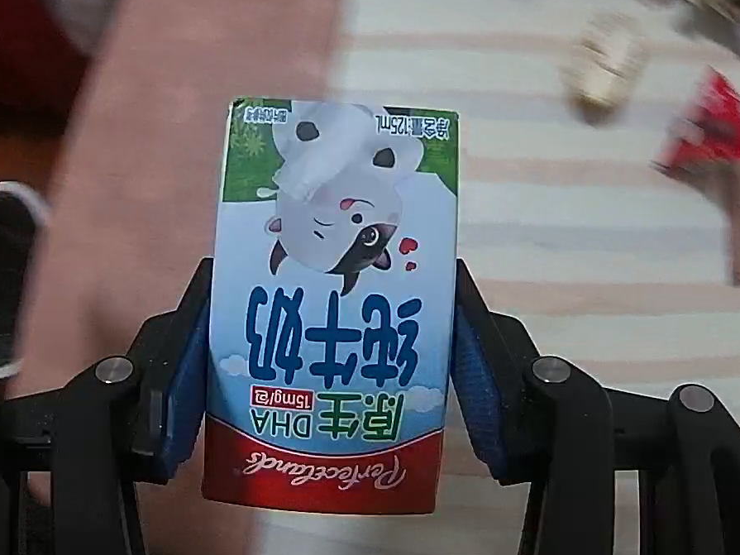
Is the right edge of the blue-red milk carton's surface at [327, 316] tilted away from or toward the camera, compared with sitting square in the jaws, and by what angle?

away by 1°

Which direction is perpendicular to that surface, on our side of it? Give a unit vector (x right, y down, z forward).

(0.10, 0.00, -1.00)

